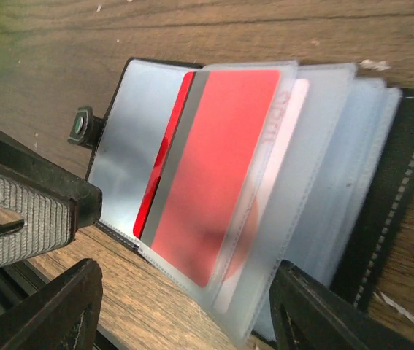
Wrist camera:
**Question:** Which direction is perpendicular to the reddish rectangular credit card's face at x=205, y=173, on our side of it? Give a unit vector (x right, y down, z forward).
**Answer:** [-0.58, -0.18, -0.79]

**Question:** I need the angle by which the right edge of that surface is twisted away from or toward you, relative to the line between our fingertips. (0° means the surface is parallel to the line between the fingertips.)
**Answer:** toward me by 40 degrees

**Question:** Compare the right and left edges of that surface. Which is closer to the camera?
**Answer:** the right edge

